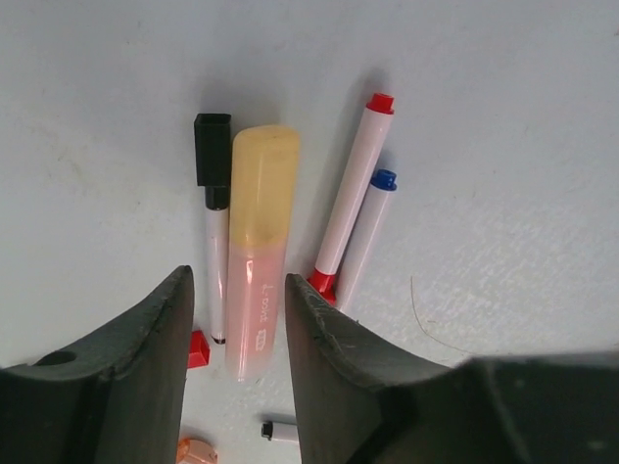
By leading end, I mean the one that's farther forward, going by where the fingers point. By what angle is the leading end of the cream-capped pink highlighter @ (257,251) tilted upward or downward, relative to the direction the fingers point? 71 deg upward
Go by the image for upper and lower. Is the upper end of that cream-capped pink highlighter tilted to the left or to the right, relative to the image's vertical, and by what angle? 4 deg to the right
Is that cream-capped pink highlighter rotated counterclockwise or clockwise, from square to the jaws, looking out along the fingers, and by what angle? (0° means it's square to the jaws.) 3 deg clockwise
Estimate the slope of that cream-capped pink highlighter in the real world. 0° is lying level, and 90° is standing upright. 1 deg
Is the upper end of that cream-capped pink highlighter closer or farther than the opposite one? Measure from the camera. closer
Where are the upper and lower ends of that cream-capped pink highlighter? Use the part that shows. (266,124) and (247,381)
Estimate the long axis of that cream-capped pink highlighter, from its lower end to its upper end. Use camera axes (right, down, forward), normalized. [0.13, -0.85, -0.51]
